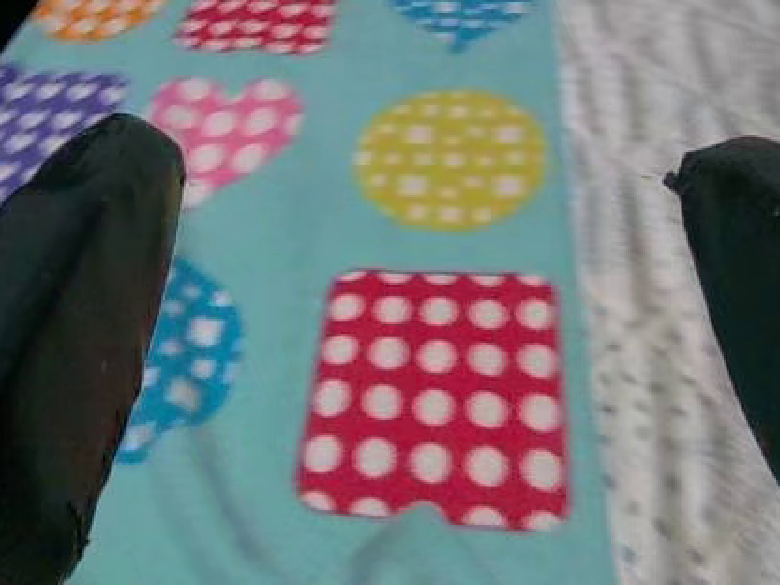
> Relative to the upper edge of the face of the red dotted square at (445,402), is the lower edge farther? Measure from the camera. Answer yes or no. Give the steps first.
Normal (right, down, forward): (-0.04, -0.56, -0.83)
Result: No
